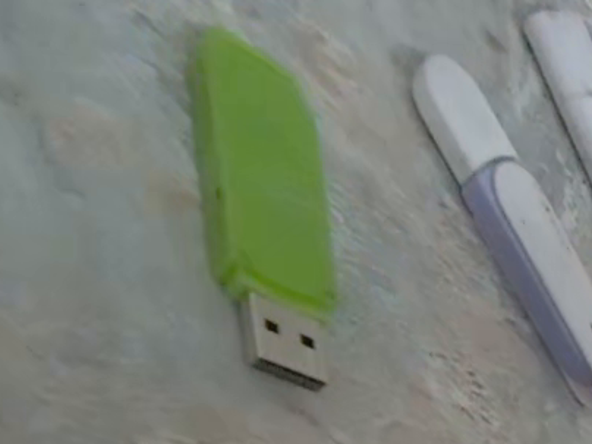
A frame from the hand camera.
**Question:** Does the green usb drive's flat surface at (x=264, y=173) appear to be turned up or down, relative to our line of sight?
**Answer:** up

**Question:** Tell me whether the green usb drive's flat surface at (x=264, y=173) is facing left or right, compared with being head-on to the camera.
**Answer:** right

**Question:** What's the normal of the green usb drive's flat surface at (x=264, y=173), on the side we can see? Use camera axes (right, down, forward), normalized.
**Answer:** [0.56, -0.44, -0.70]

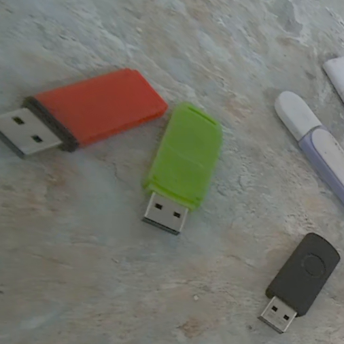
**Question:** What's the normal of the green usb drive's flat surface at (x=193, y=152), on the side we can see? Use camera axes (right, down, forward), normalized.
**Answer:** [0.36, -0.41, -0.84]

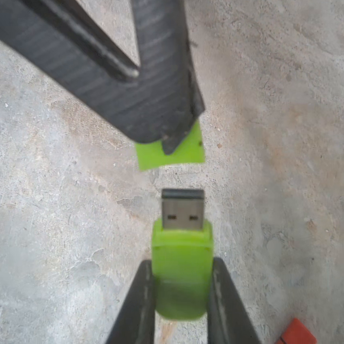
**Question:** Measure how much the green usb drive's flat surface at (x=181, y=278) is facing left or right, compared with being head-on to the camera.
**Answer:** left by 2 degrees

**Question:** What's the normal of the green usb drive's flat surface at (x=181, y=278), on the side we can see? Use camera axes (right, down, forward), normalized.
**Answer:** [-0.06, 0.38, -0.92]

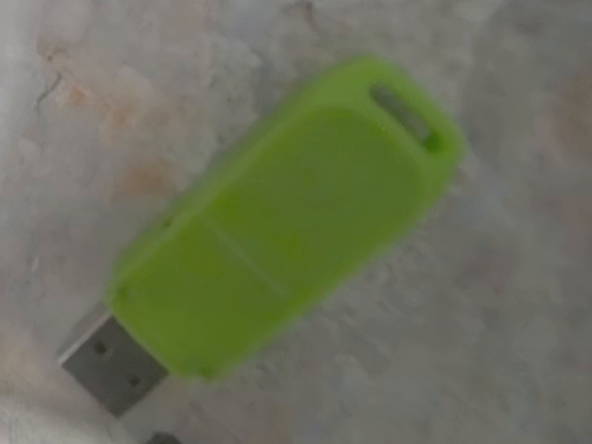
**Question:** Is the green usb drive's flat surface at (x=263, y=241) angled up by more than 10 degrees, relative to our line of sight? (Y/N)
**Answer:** N

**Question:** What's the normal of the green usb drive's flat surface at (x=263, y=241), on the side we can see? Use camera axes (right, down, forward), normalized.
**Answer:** [0.19, 0.41, -0.89]

